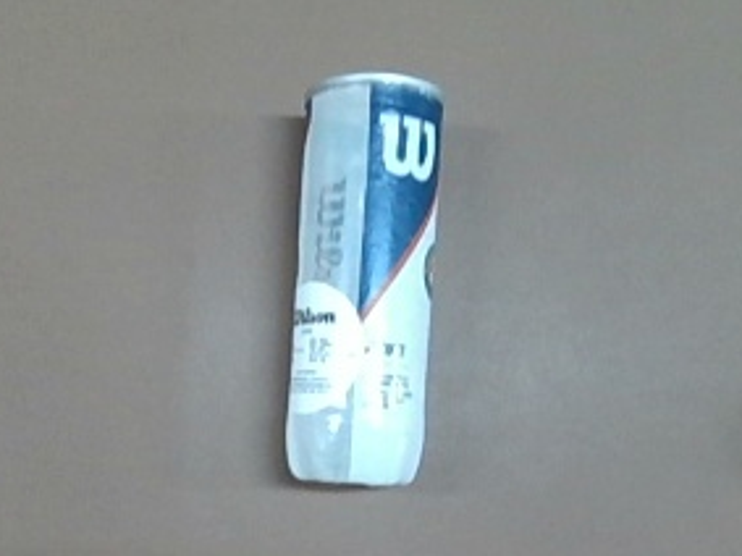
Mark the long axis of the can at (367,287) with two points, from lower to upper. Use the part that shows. (358,483) and (376,74)
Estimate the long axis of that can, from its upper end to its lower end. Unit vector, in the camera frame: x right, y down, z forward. (-0.03, 0.99, -0.17)
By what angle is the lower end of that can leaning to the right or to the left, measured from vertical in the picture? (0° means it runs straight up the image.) 2 degrees left
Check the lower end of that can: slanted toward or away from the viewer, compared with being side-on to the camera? Toward
